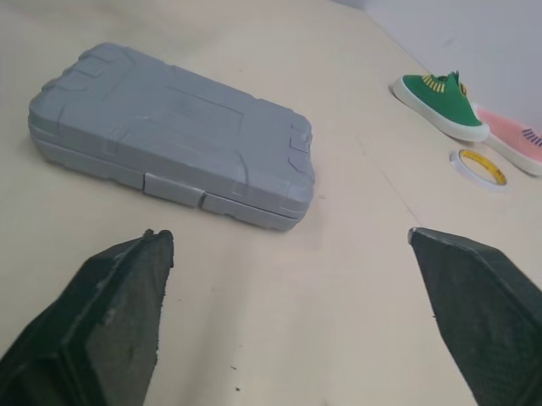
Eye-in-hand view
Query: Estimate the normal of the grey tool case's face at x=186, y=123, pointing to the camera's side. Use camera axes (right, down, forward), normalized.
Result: x=0.36, y=-0.62, z=-0.70
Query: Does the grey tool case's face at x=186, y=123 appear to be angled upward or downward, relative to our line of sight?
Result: up
